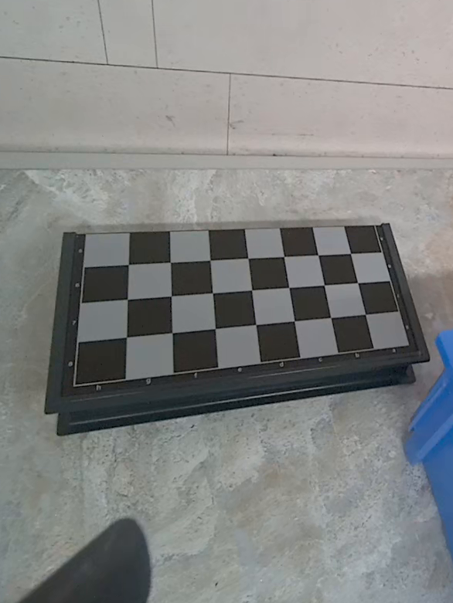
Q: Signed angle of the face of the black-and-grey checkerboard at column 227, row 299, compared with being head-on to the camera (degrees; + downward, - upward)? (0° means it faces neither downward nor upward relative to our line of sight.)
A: -32
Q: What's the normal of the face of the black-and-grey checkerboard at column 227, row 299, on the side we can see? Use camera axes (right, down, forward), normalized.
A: [0.00, -0.52, -0.85]
